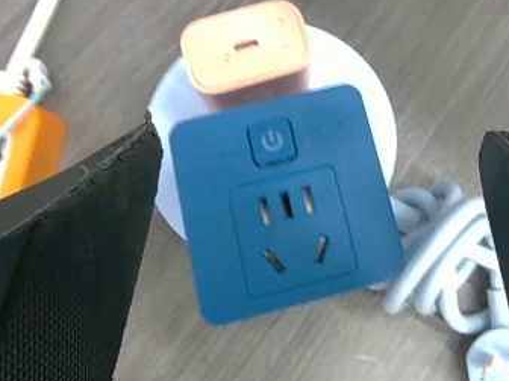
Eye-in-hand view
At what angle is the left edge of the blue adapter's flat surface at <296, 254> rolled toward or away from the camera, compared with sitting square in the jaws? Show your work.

Normal (right, down, forward): [-0.04, -0.06, -1.00]
Line between the fingertips: [0.99, 0.01, -0.13]
Result: Toward by 5 degrees

